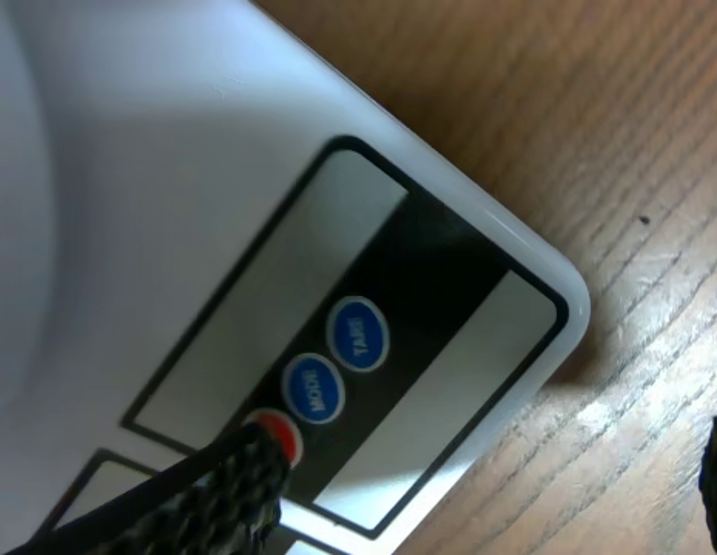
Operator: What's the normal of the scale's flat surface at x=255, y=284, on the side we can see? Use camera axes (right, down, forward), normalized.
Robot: x=-0.07, y=0.30, z=-0.95
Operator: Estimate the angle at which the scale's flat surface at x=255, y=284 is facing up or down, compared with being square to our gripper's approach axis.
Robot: up by 8 deg
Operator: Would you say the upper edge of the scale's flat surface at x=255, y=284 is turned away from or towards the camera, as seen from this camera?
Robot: towards
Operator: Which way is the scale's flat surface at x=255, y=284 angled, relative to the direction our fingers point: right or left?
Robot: right
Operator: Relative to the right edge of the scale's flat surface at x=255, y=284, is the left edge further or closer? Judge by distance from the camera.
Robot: further
